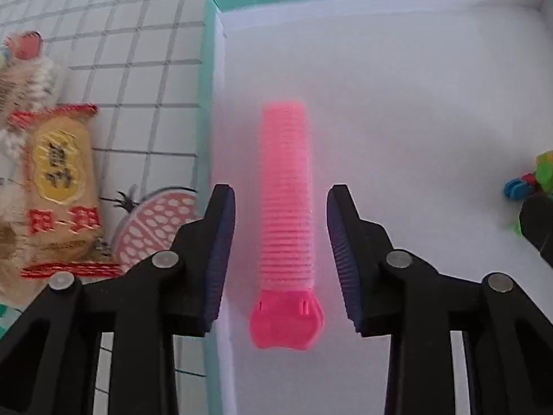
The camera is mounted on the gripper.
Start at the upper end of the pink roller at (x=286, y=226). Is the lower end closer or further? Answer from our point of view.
Closer.

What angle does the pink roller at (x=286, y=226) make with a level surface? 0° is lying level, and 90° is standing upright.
3°.

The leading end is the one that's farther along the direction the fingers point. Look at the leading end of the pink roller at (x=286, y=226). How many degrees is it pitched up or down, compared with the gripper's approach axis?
47° up.

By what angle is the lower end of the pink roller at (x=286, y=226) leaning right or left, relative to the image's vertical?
0°.

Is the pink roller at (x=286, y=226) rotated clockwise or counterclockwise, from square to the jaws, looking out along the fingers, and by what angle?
0°.

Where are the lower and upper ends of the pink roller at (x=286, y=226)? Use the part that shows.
(x=286, y=349) and (x=285, y=101)

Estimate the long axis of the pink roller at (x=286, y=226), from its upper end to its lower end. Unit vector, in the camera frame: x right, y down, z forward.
x=0.00, y=0.98, z=-0.20

